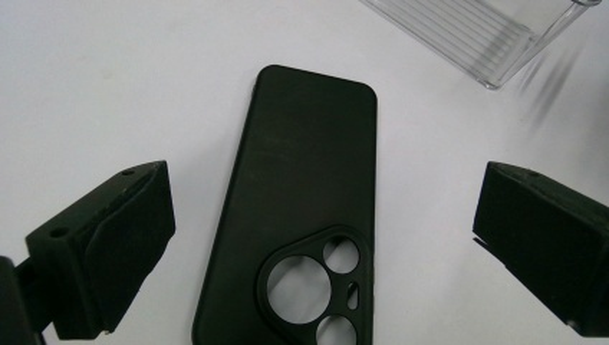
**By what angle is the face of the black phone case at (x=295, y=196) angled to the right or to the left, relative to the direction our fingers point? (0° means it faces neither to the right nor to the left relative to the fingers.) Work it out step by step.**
Normal (right, down, forward): x=0.15, y=-0.44, z=-0.89
Fingers: x=0.00, y=-0.30, z=0.95
Result: 12 degrees to the right

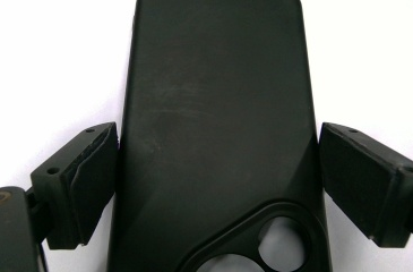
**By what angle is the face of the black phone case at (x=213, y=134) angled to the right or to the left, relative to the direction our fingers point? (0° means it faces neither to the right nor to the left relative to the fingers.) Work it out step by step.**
Normal (right, down, forward): x=0.03, y=-0.26, z=-0.97
Fingers: x=-0.02, y=-0.30, z=0.95
Result: 1 degree to the right

